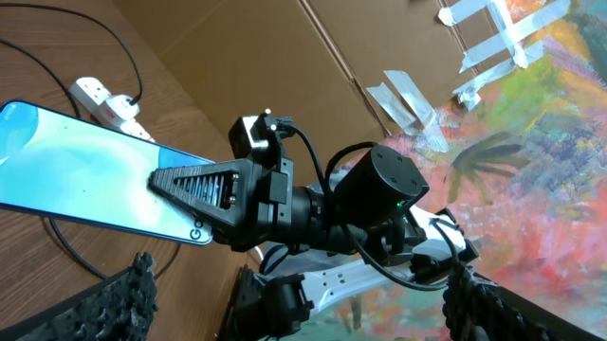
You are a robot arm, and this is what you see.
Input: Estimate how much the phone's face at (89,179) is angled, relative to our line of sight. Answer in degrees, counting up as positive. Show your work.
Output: Normal (right, down, forward): (0.56, -0.35, -0.75)
Result: 19
